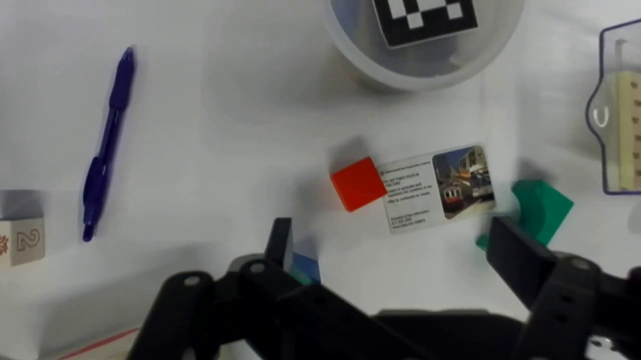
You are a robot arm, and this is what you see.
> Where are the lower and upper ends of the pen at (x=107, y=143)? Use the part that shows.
(x=83, y=241) and (x=132, y=47)
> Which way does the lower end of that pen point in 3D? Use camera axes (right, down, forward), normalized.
(-0.24, 0.97, -0.02)
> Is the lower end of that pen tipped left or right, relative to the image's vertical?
Left
